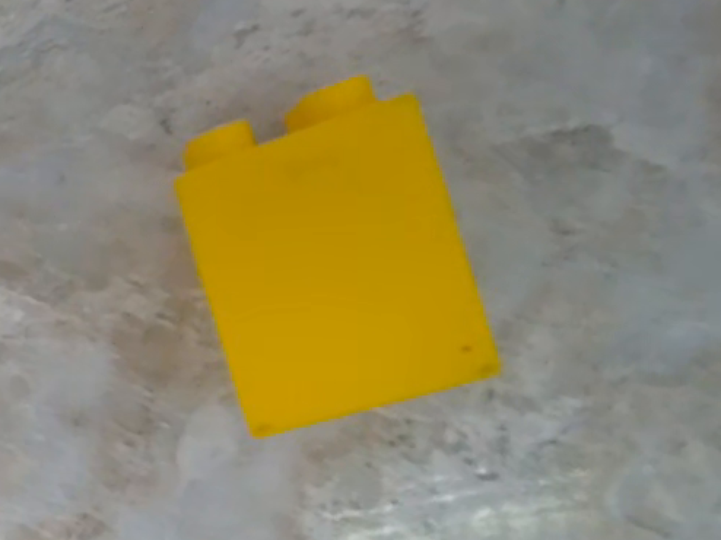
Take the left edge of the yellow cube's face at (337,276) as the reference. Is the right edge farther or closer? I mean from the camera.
Farther.
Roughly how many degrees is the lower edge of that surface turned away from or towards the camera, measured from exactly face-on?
2° away from the camera.
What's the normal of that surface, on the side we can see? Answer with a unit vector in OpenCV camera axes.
(0.18, 0.03, -0.98)
